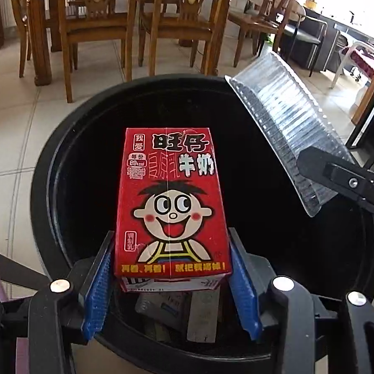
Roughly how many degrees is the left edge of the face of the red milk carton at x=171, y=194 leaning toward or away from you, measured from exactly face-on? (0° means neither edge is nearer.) 3 degrees toward
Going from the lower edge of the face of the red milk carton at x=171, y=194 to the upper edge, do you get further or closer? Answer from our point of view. further
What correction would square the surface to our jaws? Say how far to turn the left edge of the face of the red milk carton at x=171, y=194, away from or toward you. turn it 2 degrees away from me
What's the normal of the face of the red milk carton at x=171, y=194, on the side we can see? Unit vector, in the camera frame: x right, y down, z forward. [0.09, -0.55, -0.83]
